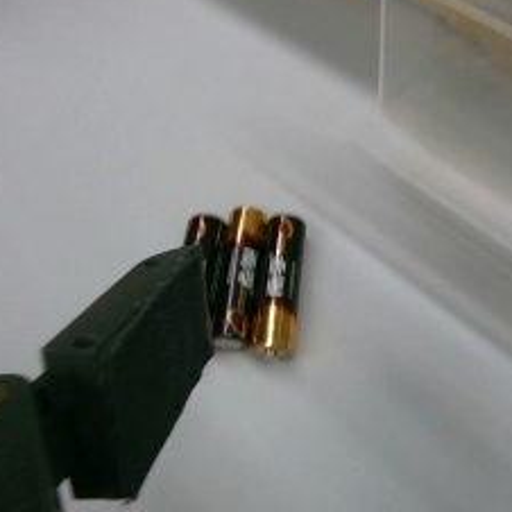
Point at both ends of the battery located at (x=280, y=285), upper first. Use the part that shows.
(x=288, y=214) and (x=272, y=357)
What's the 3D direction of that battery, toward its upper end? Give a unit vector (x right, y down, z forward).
[0.13, -0.89, 0.43]
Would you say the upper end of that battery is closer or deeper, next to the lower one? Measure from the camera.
deeper
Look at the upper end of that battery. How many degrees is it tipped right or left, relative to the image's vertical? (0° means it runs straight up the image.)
right by 7°
